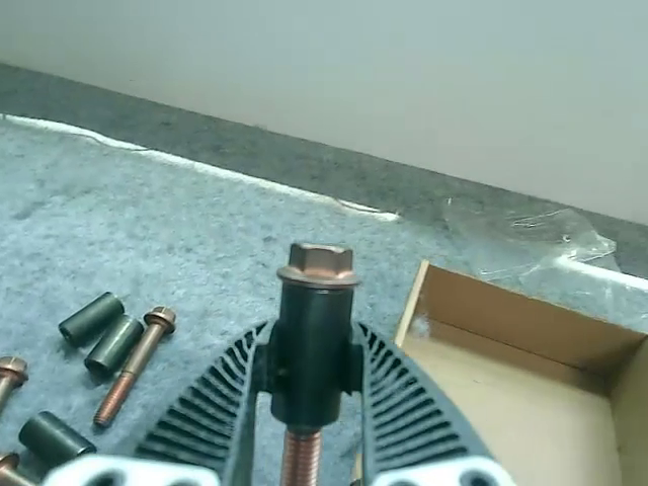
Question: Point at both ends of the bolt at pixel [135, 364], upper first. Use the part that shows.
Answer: [169, 308] and [99, 426]

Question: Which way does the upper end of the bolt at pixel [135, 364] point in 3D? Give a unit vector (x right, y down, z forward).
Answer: x=0.23, y=-0.68, z=0.69

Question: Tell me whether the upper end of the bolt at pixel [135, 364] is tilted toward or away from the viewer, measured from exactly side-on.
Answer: away

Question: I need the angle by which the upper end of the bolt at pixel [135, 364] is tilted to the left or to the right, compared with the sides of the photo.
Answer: 31° right

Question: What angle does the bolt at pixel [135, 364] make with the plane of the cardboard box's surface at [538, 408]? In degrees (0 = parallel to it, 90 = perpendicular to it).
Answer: 4°

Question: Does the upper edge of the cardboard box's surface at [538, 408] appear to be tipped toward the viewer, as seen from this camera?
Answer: no

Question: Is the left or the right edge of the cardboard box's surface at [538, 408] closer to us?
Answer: left

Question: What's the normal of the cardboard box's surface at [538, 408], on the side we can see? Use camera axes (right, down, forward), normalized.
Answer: x=0.10, y=-0.74, z=-0.66

